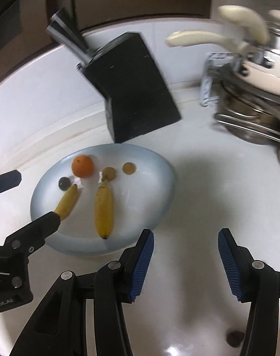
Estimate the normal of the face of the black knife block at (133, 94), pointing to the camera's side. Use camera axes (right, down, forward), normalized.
x=0.36, y=0.74, z=-0.57
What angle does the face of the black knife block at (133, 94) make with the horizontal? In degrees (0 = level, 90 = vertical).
89°.
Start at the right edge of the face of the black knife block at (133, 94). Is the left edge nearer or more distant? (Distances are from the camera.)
Nearer.
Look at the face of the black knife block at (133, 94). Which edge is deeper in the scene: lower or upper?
The lower edge.
